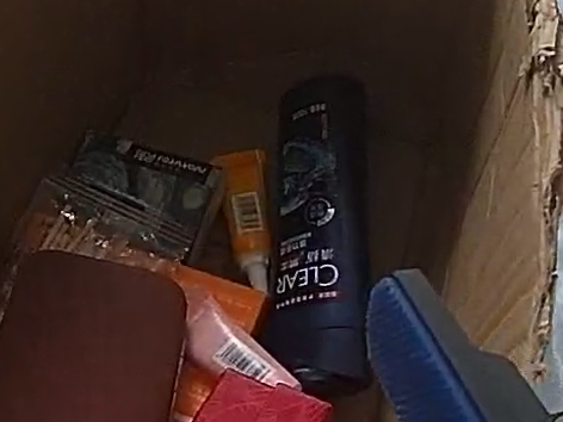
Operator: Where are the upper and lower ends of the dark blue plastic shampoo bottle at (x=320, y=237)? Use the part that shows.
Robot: (x=324, y=75) and (x=309, y=398)
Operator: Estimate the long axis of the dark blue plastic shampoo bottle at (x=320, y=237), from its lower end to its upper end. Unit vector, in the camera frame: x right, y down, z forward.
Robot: (0.06, -0.87, 0.49)
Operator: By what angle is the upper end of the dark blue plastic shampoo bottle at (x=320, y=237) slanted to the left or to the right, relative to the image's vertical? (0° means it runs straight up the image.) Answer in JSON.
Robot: {"direction": "right", "degrees": 3}
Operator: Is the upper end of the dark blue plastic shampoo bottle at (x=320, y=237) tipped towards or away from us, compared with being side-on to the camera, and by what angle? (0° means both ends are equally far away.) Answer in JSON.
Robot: {"direction": "away", "degrees": 29}
